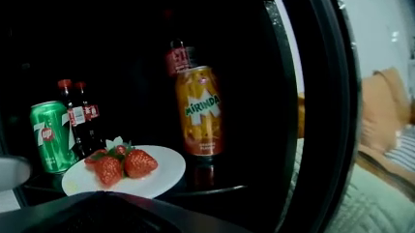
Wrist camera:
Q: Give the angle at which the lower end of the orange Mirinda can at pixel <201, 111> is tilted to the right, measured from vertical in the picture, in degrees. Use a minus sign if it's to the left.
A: 7
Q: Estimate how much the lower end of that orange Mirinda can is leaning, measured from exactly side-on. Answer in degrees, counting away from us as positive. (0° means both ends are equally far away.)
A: 7
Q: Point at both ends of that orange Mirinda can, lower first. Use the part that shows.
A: <204, 156> and <193, 68>
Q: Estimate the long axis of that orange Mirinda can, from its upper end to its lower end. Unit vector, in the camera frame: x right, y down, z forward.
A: [0.11, 0.98, 0.14]
